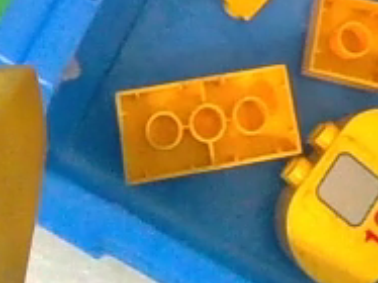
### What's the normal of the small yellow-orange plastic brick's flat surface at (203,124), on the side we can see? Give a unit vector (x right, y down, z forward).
(0.02, -0.07, -1.00)

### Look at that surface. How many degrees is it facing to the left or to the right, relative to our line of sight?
Right by 2 degrees

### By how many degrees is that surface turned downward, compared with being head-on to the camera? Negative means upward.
-5

